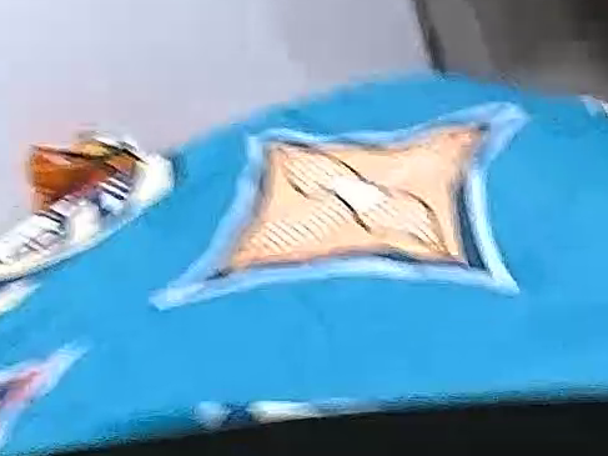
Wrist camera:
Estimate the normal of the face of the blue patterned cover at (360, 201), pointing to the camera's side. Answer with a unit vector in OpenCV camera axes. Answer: x=-0.32, y=-0.82, z=-0.47
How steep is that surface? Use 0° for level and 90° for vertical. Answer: 3 degrees
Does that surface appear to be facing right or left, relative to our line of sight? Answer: left
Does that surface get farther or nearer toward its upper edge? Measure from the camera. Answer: farther
